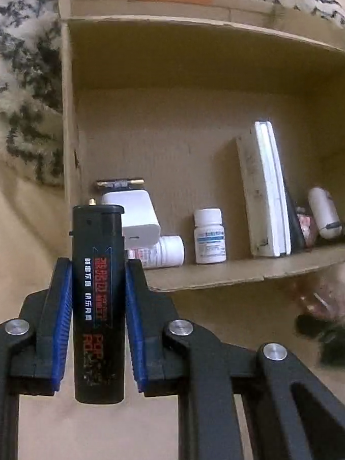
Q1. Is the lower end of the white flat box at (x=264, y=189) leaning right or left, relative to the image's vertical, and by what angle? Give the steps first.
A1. Ends: lower (x=271, y=258); upper (x=253, y=121)
Result: 7 degrees right

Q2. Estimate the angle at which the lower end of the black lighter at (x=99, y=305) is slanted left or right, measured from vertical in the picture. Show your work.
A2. Ends: lower (x=100, y=404); upper (x=97, y=204)
Result: 1 degree right

